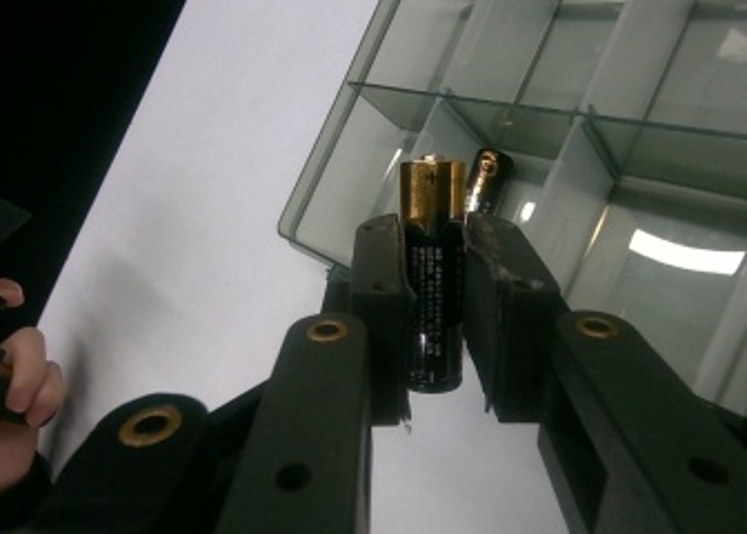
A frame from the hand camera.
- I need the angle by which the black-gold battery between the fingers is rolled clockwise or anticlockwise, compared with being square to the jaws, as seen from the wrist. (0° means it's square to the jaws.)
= 4 degrees anticlockwise
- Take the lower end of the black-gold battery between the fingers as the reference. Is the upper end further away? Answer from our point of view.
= no
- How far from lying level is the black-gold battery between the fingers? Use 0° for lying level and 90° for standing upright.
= 27 degrees
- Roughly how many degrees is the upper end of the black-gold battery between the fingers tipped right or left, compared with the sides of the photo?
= 3 degrees left
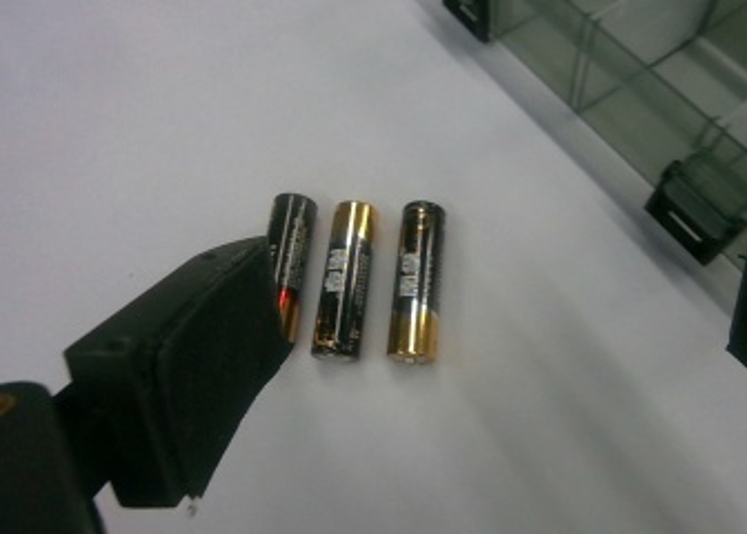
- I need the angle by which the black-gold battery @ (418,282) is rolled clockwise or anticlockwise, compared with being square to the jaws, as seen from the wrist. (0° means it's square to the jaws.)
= 3 degrees clockwise
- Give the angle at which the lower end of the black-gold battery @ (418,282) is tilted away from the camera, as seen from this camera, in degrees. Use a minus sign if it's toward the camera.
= -20
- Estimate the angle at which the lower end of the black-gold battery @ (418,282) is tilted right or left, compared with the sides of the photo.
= 5 degrees left
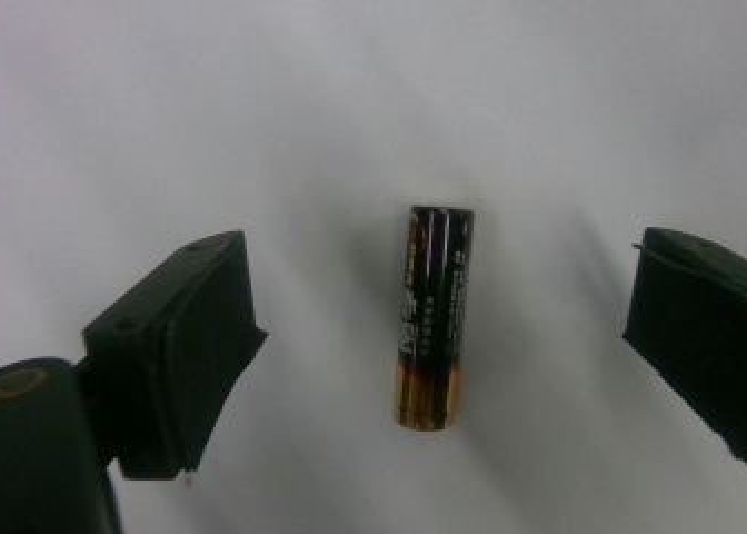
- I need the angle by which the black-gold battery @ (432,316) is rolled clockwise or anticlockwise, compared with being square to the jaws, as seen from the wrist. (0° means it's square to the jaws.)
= 4 degrees clockwise
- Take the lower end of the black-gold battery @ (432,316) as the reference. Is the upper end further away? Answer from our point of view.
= no
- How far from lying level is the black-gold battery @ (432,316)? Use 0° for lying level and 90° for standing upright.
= 2 degrees
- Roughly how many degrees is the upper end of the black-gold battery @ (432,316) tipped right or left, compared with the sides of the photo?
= 5 degrees right
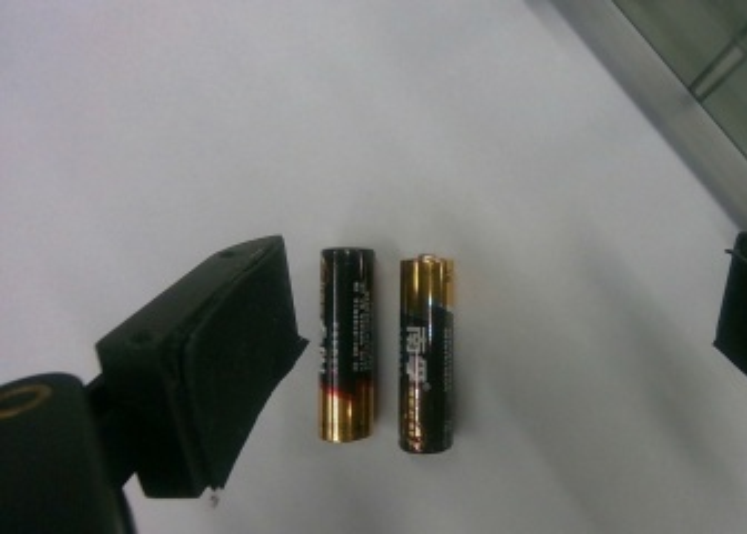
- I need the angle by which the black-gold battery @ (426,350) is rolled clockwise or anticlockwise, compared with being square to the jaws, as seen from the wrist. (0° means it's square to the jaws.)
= 3 degrees anticlockwise
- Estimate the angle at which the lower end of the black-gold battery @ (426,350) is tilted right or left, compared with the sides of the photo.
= 2 degrees right
